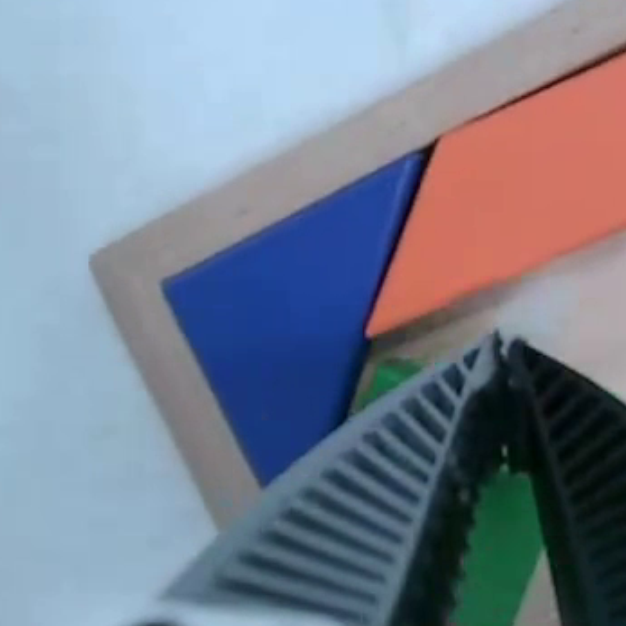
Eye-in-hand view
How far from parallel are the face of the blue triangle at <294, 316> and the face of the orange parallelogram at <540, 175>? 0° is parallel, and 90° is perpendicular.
5°
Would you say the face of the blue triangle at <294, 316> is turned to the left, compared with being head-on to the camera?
yep
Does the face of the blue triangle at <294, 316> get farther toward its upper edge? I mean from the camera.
nope
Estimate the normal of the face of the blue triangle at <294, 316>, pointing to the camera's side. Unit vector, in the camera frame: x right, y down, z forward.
x=-0.38, y=0.15, z=-0.91
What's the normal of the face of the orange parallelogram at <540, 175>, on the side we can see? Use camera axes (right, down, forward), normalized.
x=-0.40, y=0.07, z=-0.91
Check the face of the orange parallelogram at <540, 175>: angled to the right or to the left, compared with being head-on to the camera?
left
